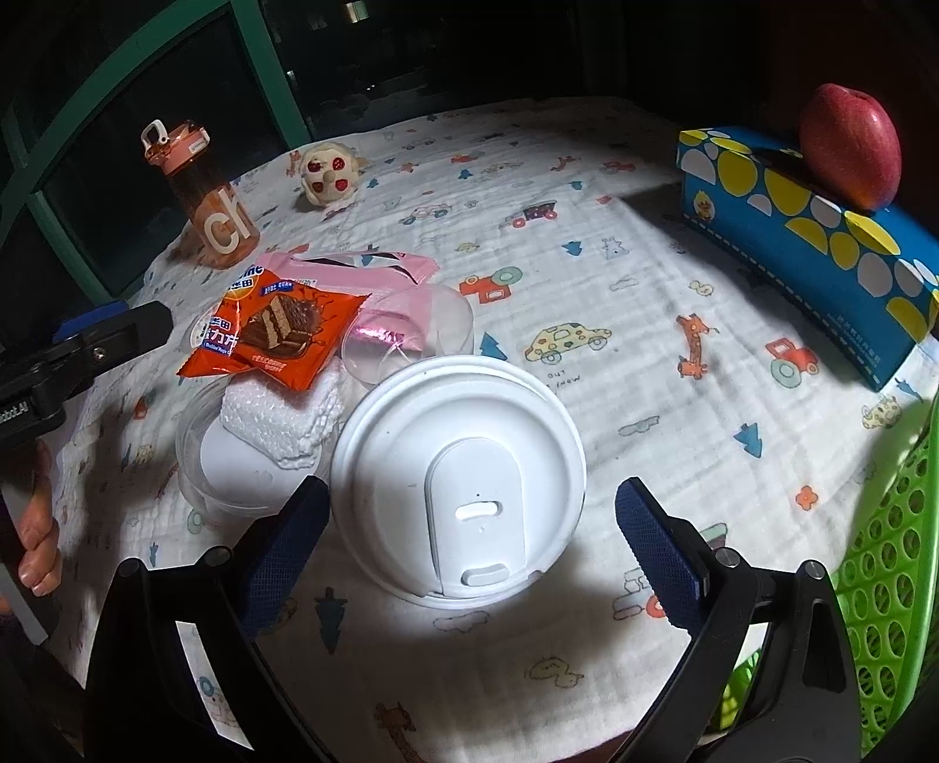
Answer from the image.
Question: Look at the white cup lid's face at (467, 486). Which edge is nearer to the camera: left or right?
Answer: The left edge

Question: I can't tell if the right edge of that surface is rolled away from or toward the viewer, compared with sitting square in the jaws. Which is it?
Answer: Away from the viewer

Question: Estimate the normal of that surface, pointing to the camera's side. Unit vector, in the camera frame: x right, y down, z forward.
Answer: [0.20, -0.10, -0.98]

